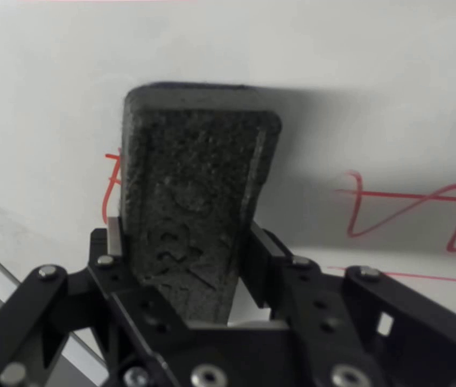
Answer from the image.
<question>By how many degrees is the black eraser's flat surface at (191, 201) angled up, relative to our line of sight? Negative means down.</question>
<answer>-28</answer>
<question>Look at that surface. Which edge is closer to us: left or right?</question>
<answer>the left edge</answer>
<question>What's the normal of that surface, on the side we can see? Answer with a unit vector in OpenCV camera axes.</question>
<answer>x=0.25, y=0.44, z=-0.86</answer>
